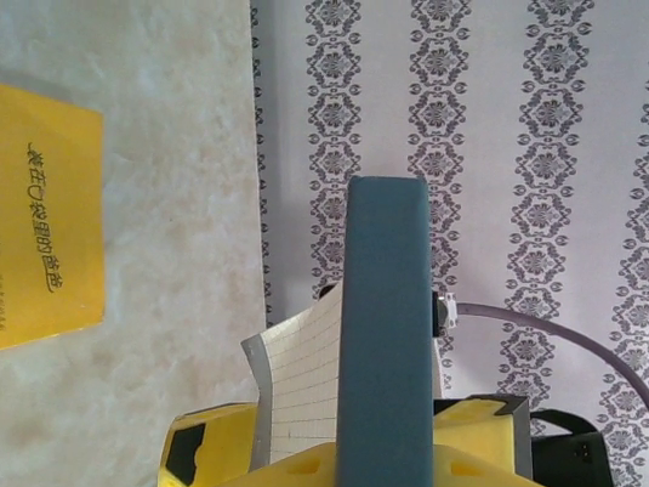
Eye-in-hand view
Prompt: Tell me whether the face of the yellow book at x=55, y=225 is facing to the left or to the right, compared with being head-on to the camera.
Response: right

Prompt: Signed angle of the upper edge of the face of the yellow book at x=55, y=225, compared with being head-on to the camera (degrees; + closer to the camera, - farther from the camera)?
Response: 3

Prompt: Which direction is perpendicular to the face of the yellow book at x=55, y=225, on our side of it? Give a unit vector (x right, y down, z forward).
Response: [0.94, 0.07, -0.34]

